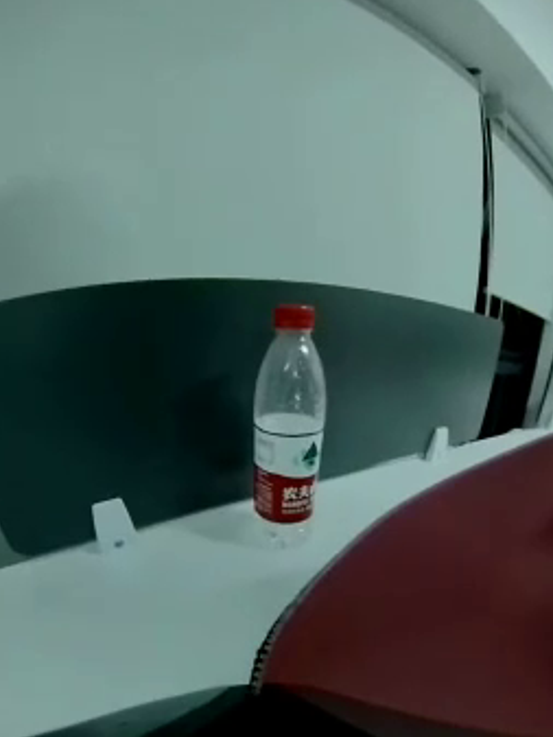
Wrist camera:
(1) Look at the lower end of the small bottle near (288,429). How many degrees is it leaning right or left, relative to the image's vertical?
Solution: 5 degrees left
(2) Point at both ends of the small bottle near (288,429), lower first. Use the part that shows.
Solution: (278,546) and (297,304)
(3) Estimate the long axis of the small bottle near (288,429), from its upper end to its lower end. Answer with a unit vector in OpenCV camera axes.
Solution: (-0.06, 1.00, 0.04)
